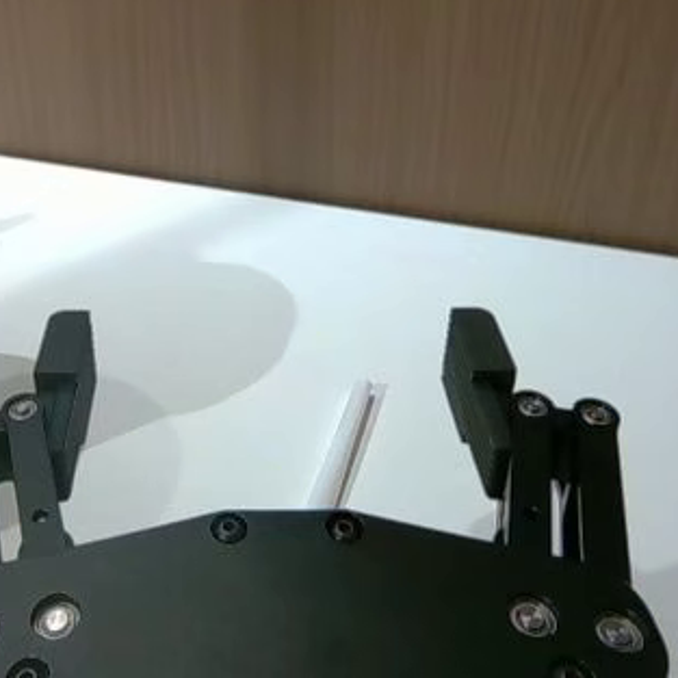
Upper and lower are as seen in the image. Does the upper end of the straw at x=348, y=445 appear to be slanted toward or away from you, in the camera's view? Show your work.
Ends: upper x=372, y=380; lower x=323, y=512
Axis, lower to upper (right, down, forward): (0.28, -0.61, 0.74)
Result: away
